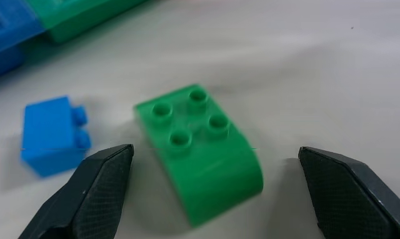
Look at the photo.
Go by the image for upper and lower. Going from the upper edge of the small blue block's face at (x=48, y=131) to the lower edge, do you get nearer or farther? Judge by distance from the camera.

nearer

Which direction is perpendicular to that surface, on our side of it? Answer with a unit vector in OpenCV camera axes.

[-0.03, -0.64, -0.77]

